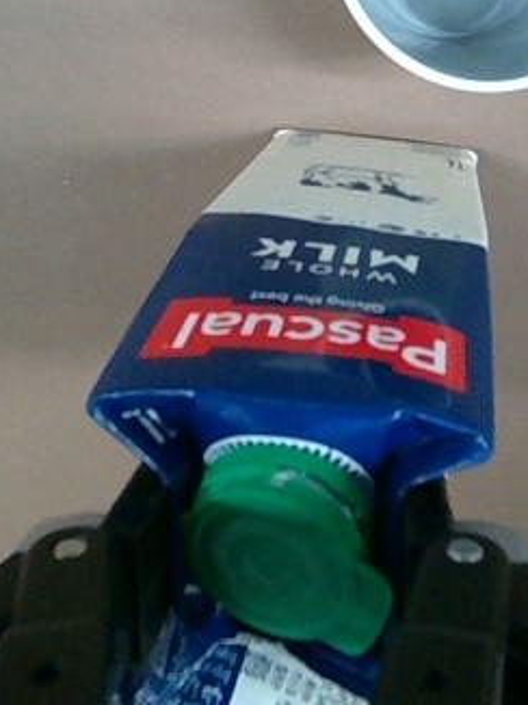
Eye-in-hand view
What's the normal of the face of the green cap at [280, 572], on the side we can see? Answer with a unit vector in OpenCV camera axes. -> [-0.34, 0.49, -0.80]
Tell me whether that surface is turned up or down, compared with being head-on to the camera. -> down
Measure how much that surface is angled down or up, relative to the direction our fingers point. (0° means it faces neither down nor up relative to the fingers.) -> 14° down
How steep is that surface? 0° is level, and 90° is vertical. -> 14°
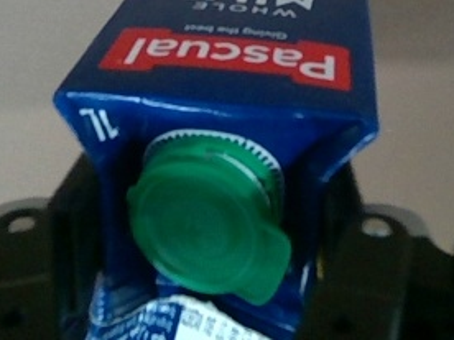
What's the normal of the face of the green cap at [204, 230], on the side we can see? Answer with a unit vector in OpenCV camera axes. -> [-0.25, 0.52, -0.82]
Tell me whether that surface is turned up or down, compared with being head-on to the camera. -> down
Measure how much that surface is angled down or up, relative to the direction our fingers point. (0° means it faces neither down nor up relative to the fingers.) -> 8° down
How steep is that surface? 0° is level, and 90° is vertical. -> 8°
